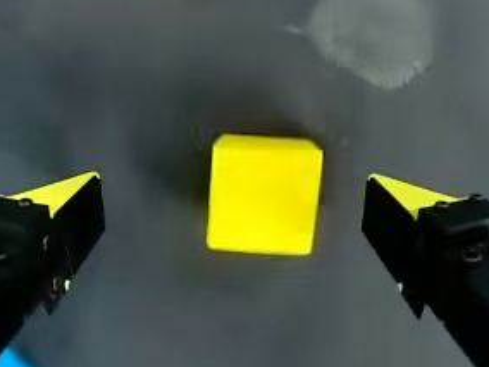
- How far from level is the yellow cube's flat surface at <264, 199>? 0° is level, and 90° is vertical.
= 2°
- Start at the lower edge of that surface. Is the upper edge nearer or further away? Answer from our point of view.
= Nearer
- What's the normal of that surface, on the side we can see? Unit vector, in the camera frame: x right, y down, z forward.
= (-0.01, 0.20, -0.98)
